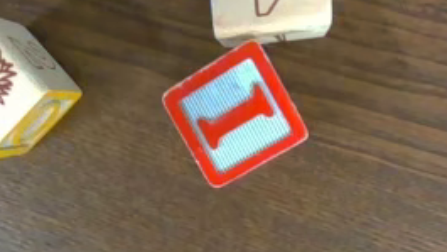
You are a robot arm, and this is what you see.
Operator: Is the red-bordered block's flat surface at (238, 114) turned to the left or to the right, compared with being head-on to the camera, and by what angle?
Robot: to the left by 5°
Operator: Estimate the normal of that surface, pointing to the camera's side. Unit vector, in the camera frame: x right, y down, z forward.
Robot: x=-0.11, y=0.01, z=-0.99
